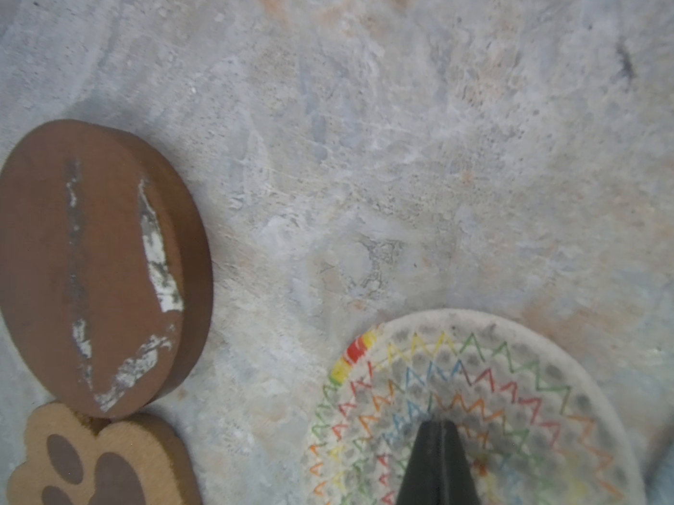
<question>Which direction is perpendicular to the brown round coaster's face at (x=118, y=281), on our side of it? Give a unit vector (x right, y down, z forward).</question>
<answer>x=-0.57, y=0.09, z=-0.82</answer>
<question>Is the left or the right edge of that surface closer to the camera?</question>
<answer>right</answer>
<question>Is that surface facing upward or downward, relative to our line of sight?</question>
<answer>down</answer>
